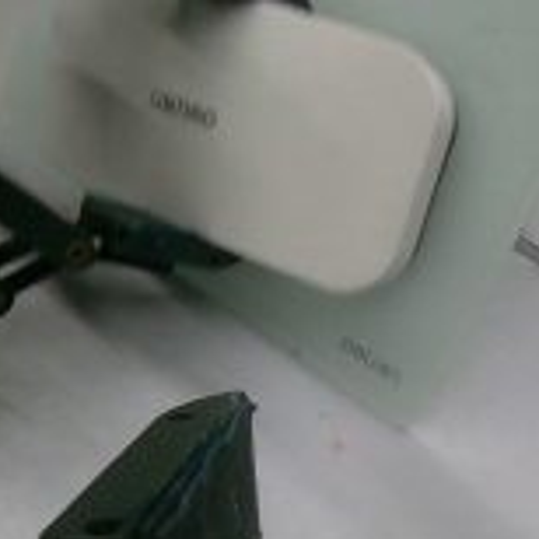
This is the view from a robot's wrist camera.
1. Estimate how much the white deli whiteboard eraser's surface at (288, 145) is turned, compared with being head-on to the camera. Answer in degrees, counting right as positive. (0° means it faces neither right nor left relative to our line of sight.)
-29
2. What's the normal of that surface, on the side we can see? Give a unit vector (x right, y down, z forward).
x=-0.51, y=0.00, z=-0.86
